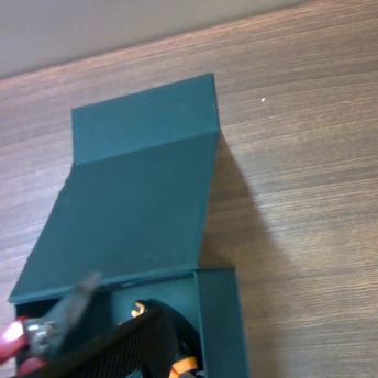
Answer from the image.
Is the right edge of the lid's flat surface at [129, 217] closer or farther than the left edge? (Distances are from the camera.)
Closer
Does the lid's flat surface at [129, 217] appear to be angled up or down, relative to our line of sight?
Up
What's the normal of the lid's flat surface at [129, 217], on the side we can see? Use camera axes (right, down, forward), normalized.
[-0.50, -0.59, -0.63]
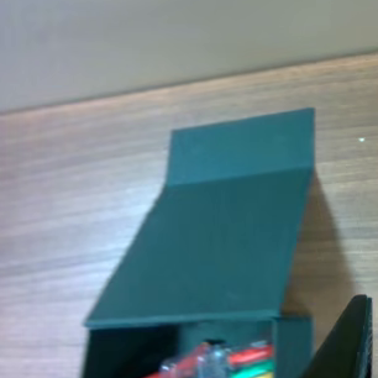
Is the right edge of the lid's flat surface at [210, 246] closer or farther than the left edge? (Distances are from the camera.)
Closer
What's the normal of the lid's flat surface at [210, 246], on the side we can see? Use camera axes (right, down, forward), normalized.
[-0.49, -0.68, -0.54]
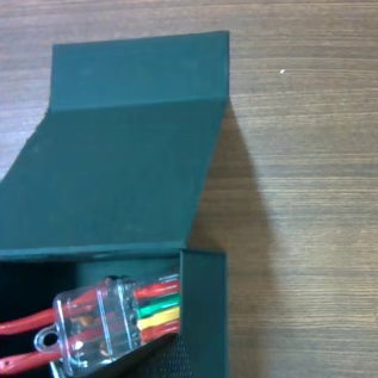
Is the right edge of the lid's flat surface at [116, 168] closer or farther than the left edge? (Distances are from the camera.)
Closer
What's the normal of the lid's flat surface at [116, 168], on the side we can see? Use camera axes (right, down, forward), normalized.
[-0.41, -0.61, -0.68]
